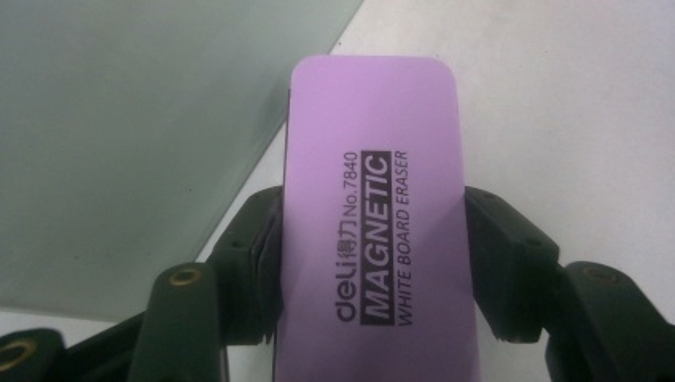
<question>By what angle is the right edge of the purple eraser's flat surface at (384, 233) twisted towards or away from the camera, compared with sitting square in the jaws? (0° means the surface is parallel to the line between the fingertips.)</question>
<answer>away by 3 degrees</answer>
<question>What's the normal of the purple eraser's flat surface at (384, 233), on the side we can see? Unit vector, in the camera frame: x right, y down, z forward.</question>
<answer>[0.05, -0.24, -0.97]</answer>
